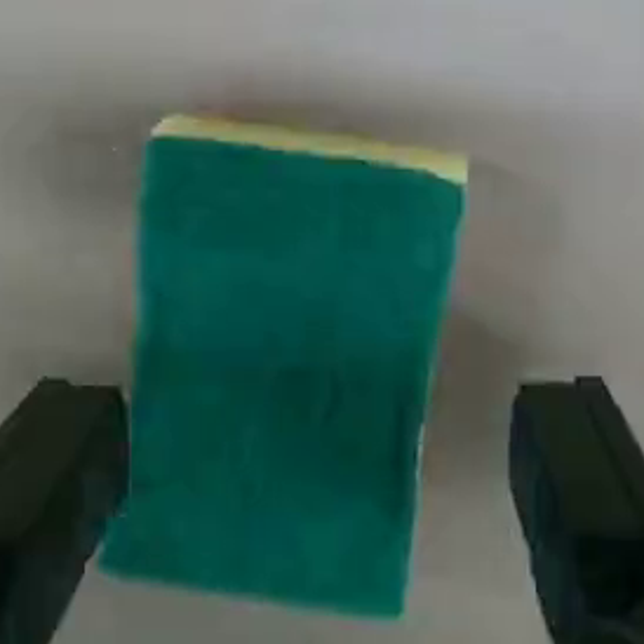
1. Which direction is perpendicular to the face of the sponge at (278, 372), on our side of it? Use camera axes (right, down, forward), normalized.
(-0.08, 0.36, -0.93)
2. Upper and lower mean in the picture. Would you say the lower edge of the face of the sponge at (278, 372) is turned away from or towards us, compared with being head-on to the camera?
Away.
